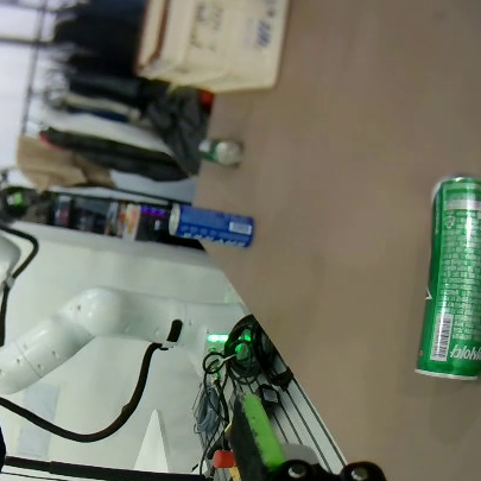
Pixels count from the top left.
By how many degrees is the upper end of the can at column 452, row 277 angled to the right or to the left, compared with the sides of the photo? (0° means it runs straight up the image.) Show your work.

Ends: upper column 450, row 177; lower column 443, row 377
Result: right by 2 degrees

